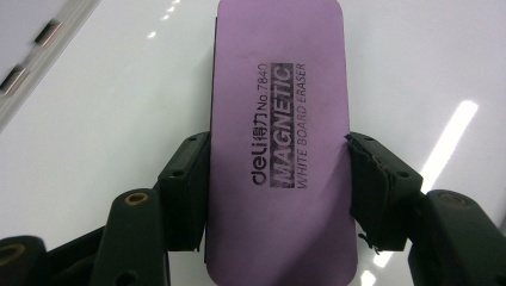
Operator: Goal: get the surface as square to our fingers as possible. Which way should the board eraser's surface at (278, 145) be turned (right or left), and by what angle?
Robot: turn it left by 2 deg
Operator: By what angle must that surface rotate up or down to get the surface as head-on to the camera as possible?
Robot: turn it down by 11 deg
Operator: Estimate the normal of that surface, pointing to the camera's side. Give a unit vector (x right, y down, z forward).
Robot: (0.03, -0.20, -0.98)
